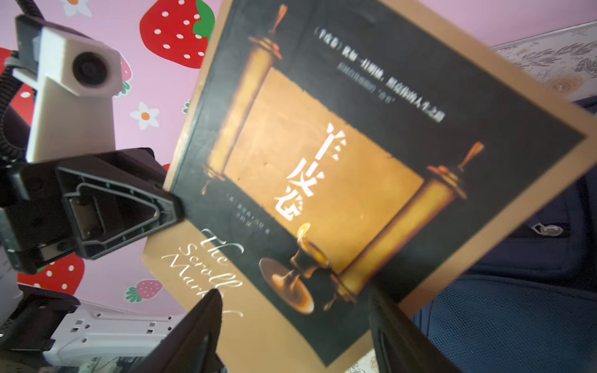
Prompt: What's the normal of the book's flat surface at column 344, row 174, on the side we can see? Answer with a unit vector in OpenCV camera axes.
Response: x=-0.33, y=0.24, z=-0.91

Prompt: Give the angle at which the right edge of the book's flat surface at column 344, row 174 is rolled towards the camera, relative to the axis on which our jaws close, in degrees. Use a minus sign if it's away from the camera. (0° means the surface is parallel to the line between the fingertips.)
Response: 21

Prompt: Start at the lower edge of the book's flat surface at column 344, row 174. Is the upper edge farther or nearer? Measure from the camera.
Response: Nearer

